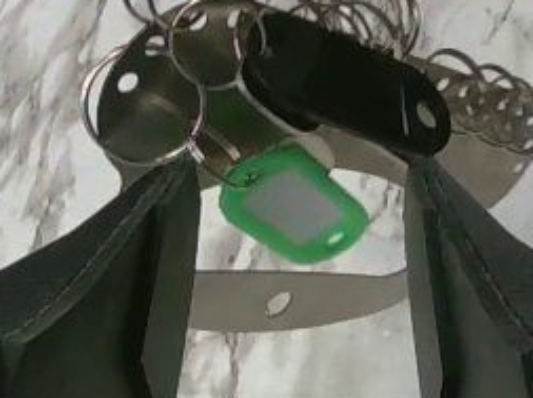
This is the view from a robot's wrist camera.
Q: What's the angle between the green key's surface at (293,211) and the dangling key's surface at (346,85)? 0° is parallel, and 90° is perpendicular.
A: 73 degrees
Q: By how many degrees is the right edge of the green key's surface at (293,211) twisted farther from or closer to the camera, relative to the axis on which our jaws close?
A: 11 degrees farther
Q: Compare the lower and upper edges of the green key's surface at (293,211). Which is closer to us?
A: Upper
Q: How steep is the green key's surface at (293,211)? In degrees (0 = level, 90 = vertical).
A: 83 degrees
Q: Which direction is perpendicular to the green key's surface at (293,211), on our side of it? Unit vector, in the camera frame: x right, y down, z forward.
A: (0.14, 0.78, -0.61)
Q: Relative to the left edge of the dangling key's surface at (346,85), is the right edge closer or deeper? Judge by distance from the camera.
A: Deeper
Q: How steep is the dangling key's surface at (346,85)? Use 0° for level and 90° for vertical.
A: 64 degrees
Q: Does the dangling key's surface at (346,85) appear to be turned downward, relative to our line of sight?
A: No
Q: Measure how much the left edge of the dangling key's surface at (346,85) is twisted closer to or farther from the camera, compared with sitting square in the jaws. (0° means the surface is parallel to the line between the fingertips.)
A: 35 degrees closer
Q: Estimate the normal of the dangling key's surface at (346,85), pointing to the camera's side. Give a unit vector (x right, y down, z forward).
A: (0.51, -0.33, -0.80)
